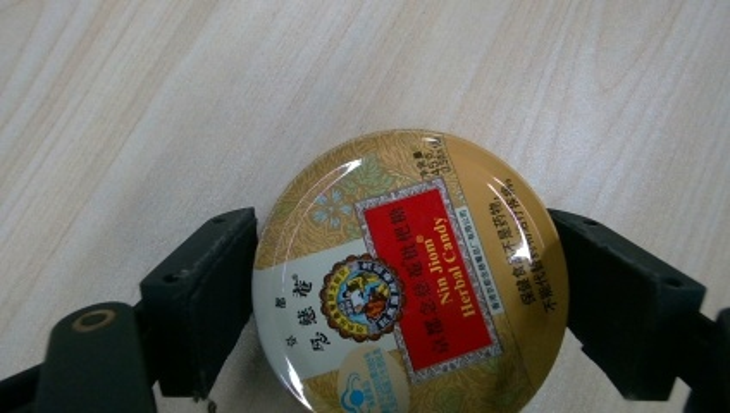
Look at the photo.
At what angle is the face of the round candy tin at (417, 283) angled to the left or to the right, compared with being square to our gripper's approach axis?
To the right by 2 degrees
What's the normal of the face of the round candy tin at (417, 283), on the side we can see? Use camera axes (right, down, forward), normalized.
(0.04, -0.15, -0.99)
